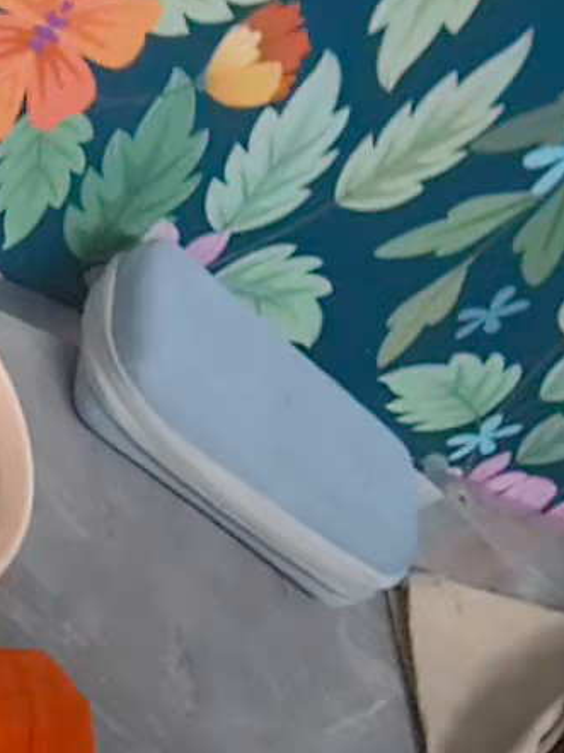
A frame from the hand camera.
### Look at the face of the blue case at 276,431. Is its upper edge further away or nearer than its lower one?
Further away.

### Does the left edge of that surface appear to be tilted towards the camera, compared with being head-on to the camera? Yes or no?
Yes.

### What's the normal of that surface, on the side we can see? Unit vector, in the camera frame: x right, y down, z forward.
(0.74, -0.42, -0.53)

